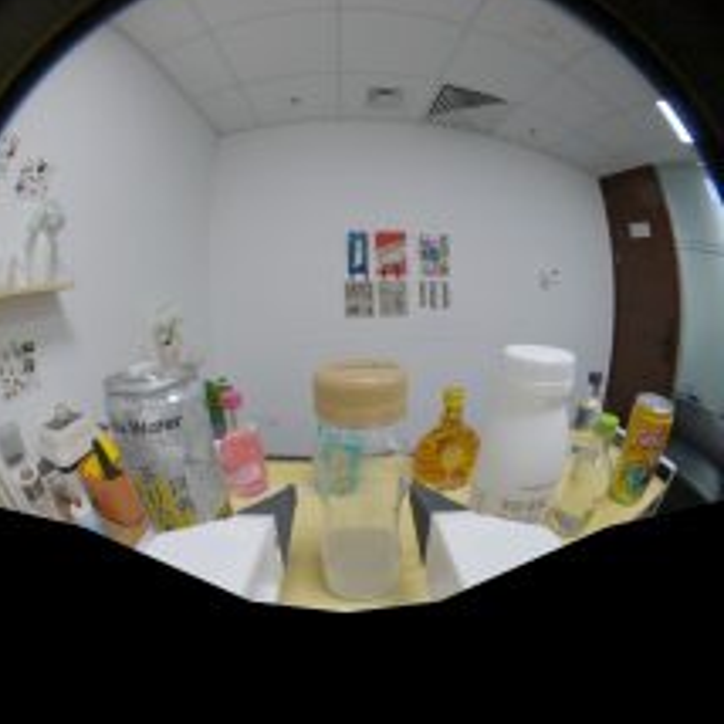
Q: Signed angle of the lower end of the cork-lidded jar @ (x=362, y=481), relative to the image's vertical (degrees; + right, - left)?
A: 1
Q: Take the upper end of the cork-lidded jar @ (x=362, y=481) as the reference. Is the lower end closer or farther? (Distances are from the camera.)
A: Farther.
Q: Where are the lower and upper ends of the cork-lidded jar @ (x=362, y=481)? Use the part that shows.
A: (x=362, y=597) and (x=359, y=360)
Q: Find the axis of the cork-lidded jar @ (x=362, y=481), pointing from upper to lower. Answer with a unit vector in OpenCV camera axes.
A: x=0.03, y=0.99, z=0.16
